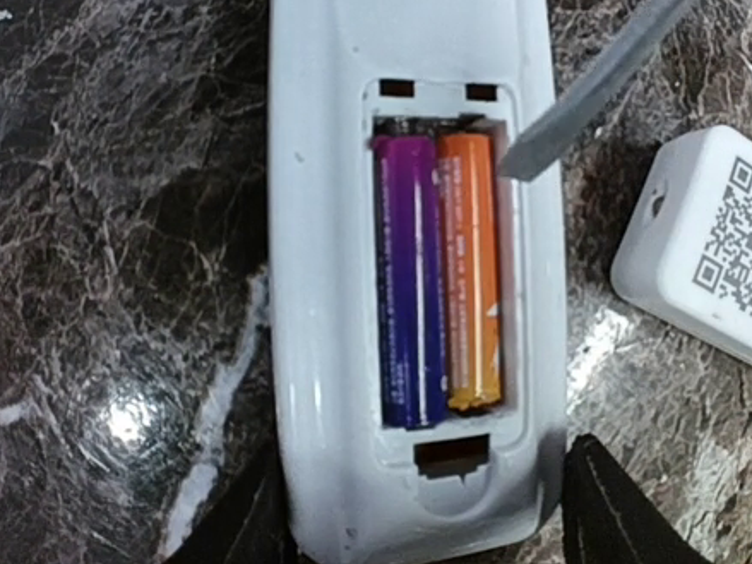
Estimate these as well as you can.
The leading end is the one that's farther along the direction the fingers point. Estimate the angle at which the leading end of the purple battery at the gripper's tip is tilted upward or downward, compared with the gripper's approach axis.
upward by 58 degrees
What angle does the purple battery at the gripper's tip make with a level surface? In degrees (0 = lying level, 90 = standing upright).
1 degree
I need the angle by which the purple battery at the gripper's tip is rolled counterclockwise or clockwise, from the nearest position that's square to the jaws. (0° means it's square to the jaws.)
counterclockwise by 2 degrees
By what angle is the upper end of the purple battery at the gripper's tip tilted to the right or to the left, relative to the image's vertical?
to the left by 3 degrees
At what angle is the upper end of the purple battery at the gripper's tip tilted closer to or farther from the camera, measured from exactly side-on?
closer to the camera by 4 degrees
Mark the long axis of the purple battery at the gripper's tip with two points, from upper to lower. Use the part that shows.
(405, 137) and (418, 427)
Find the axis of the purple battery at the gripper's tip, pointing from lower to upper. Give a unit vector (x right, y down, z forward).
(-0.04, -1.00, -0.06)
